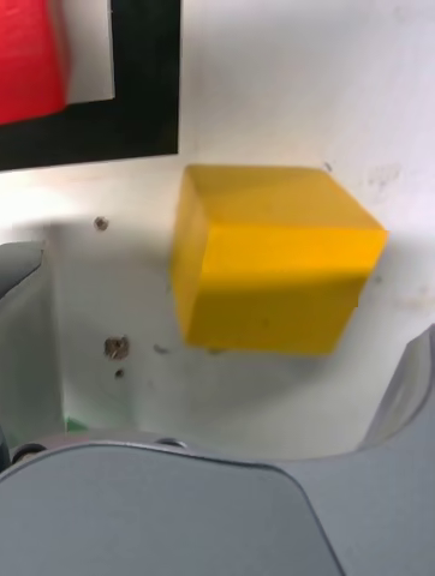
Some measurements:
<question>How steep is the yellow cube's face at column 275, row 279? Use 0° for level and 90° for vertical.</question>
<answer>2°</answer>
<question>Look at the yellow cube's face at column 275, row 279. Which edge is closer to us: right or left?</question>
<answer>the left edge</answer>
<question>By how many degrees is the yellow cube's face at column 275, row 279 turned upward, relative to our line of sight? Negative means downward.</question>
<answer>-35</answer>
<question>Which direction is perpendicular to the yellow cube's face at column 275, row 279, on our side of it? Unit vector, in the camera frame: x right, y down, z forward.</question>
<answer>[0.16, 0.57, -0.81]</answer>
